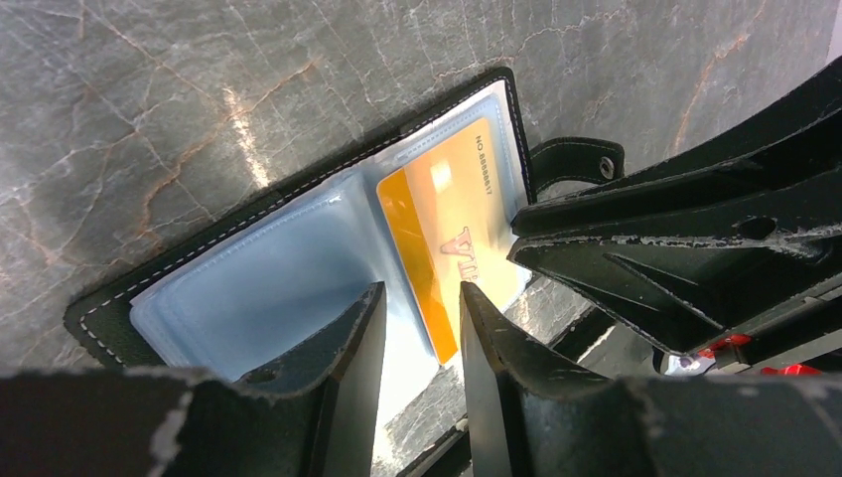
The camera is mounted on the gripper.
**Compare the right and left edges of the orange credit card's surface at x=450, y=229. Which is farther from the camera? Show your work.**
Normal (right, down, forward): x=0.61, y=0.27, z=-0.74
Result: the right edge

